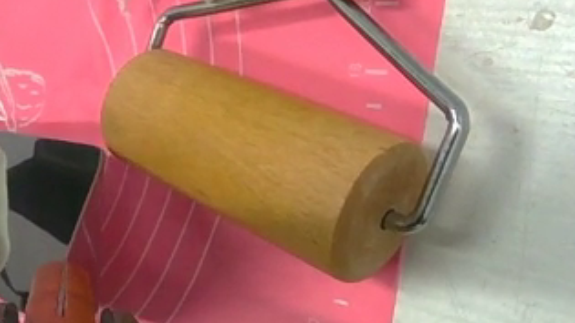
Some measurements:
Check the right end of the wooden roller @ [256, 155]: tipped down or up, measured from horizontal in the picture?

down

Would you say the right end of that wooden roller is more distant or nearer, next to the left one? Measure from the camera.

nearer

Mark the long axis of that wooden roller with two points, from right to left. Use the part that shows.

[406, 231] and [113, 84]

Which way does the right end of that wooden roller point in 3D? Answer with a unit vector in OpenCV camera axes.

[0.76, 0.39, -0.52]

